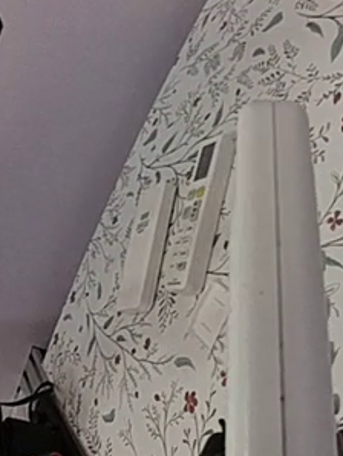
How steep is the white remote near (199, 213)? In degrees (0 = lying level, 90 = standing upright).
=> 0°
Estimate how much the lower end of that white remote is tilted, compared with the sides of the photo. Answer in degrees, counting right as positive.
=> -15
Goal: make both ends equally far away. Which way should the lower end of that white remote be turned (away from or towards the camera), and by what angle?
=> turn it away from the camera by 17°
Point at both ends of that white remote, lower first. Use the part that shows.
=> (177, 293) and (221, 133)
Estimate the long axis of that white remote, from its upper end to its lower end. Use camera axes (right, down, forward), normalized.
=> [-0.27, 0.93, -0.24]
